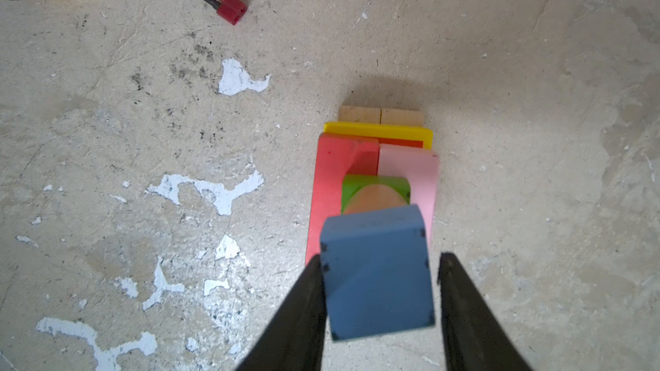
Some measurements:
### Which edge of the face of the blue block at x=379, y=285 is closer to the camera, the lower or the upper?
The upper edge.

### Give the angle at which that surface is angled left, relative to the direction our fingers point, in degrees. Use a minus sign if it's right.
-3

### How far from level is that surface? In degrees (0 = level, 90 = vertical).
3 degrees.

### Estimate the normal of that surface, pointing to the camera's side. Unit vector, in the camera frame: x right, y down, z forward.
[-0.11, 0.22, -0.97]

